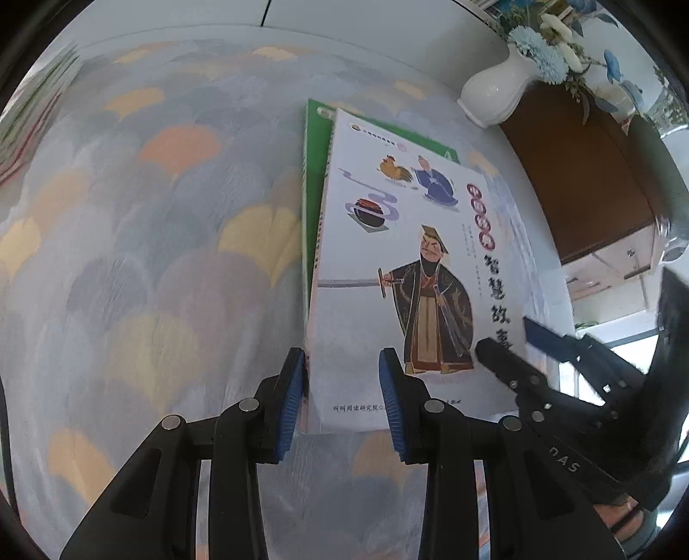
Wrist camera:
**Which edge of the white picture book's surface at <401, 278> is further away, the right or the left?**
The right edge.

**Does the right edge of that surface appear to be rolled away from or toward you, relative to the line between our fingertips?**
Away from me.

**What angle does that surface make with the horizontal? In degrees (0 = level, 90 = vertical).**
1 degree.

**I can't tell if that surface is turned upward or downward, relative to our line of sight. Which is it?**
Upward.

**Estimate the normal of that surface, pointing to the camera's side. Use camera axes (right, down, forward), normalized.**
[0.39, -0.32, -0.86]

